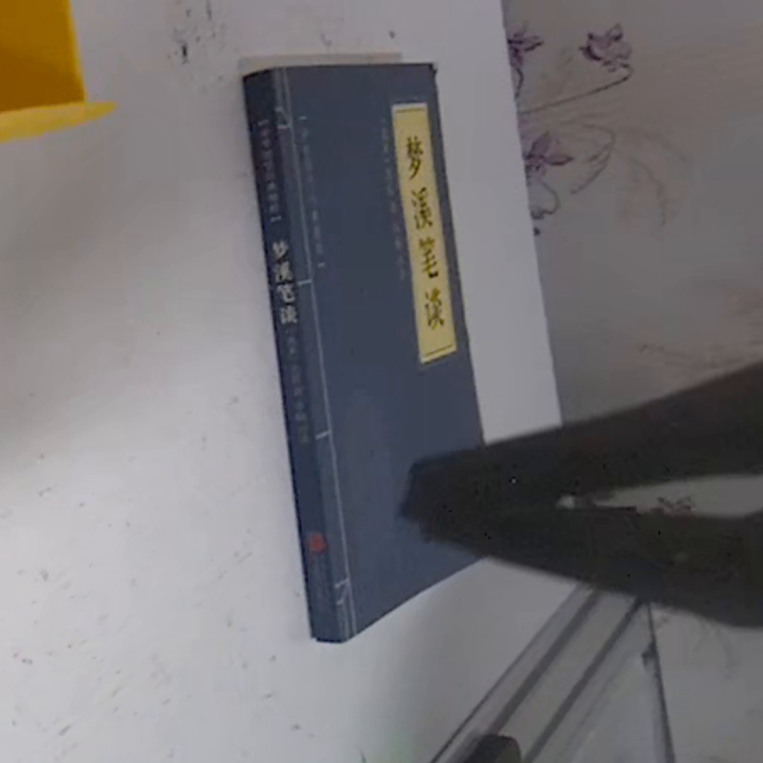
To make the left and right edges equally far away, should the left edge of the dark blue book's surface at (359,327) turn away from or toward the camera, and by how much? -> turn it 66° away from the camera
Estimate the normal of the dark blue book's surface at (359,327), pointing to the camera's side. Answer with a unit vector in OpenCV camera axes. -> x=0.92, y=-0.07, z=-0.40
